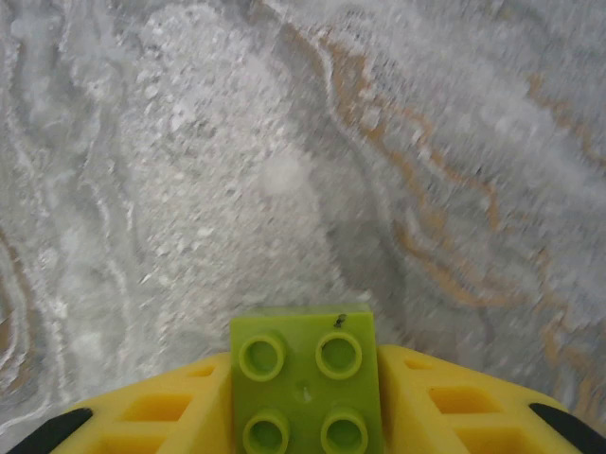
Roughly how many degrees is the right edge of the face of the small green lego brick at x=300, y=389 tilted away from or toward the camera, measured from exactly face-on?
Toward the camera by 6°
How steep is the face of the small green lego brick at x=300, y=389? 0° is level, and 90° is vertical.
8°
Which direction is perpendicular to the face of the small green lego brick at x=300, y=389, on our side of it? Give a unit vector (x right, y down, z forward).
[-0.09, -0.22, -0.97]
